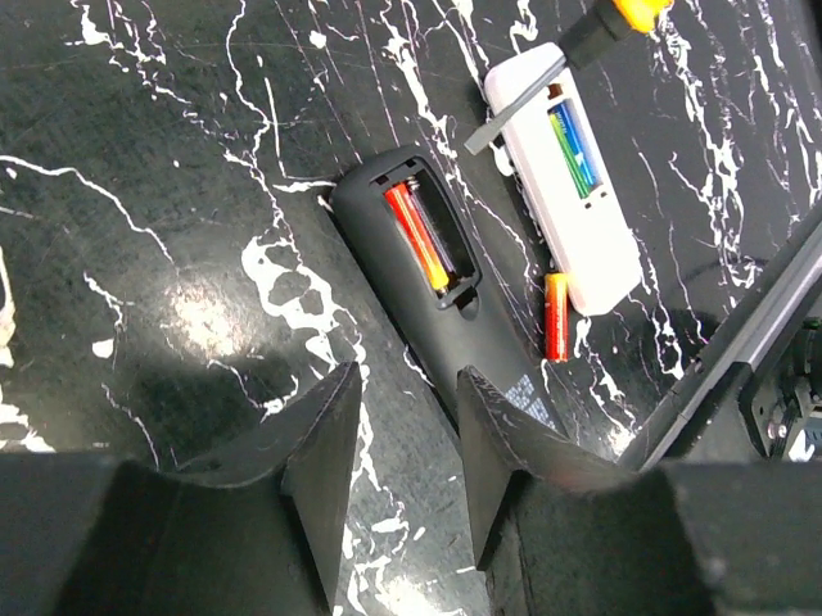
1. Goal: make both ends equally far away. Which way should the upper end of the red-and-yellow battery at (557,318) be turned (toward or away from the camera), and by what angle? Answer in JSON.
{"turn": "away", "degrees": 2}
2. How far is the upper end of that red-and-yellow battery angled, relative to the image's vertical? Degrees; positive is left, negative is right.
0
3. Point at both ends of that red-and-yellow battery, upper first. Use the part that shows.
(556,273) and (557,362)
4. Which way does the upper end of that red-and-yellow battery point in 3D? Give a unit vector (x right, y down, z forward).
(-0.01, -1.00, -0.02)
